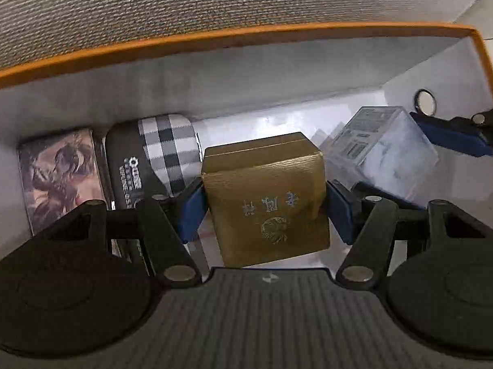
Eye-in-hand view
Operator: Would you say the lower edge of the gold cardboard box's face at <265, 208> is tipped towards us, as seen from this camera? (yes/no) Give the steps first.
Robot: Normal (right, down, forward): [0.05, 0.36, -0.93]
Result: No.
